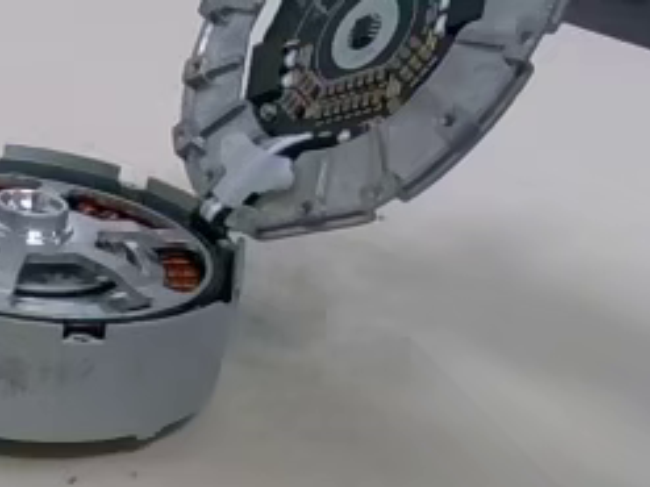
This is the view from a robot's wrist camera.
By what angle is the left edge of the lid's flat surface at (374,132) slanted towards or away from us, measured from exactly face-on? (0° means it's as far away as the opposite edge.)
13 degrees away
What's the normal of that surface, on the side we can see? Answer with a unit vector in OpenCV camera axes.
x=-0.27, y=0.03, z=-0.96
